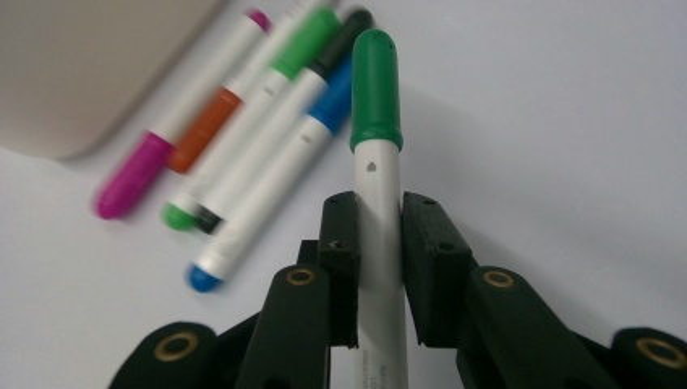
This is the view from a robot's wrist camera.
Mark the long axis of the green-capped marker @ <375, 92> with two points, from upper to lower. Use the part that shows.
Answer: <376, 29> and <375, 150>
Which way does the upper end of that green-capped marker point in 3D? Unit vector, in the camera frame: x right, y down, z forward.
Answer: x=0.03, y=-0.95, z=0.31
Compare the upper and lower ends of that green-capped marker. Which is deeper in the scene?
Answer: upper
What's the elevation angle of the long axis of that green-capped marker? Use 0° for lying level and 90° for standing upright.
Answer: 2°
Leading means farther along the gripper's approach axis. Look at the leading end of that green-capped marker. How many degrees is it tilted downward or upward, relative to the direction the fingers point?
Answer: up by 54°
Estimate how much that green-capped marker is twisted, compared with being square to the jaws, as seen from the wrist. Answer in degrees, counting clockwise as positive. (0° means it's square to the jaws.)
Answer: 2
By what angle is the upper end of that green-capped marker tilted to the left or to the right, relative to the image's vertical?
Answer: 0°
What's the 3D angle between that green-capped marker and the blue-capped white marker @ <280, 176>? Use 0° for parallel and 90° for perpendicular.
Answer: 33°
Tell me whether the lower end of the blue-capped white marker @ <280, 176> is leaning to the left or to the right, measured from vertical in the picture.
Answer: left
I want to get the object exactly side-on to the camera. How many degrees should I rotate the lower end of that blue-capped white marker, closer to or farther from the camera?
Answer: turn it farther from the camera by 8°
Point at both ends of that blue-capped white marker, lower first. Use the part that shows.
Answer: <195, 289> and <362, 68>
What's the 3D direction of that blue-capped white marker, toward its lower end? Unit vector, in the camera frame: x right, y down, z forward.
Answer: x=-0.57, y=0.80, z=-0.19
